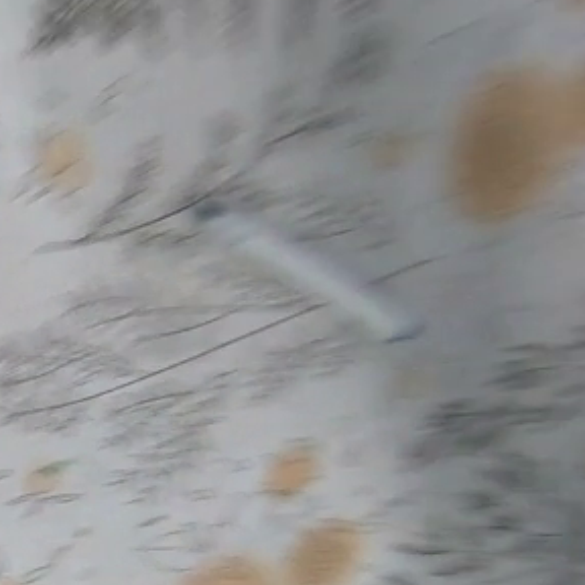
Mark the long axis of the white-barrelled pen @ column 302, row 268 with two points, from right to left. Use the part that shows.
column 416, row 335 and column 196, row 205
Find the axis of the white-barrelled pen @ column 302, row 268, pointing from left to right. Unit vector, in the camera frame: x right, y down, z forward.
(0.66, 0.44, 0.60)
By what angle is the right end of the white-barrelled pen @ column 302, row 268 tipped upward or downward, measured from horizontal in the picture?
31 deg downward
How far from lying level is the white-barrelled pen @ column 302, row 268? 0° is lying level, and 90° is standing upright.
2 deg
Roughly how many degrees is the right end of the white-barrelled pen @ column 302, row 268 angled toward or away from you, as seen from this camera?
37 deg away from me
